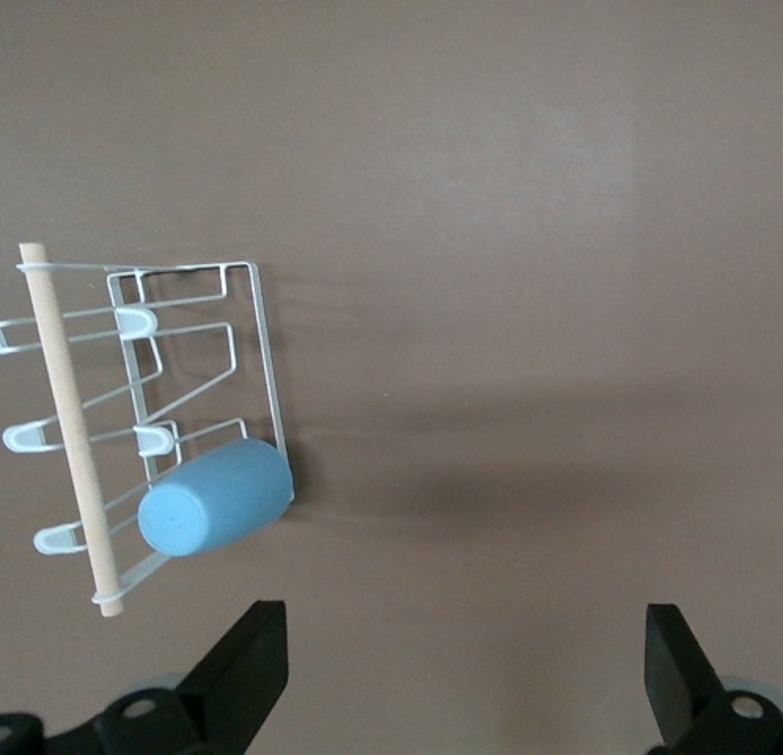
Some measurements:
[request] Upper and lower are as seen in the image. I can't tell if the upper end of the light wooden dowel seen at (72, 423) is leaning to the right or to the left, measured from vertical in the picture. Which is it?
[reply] Left
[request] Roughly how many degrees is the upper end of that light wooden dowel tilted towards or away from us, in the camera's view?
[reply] Towards by 10 degrees
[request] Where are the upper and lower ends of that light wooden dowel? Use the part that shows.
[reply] (31, 244) and (111, 595)
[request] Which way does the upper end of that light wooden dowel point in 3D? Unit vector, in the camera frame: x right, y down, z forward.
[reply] [-0.11, -0.98, -0.17]
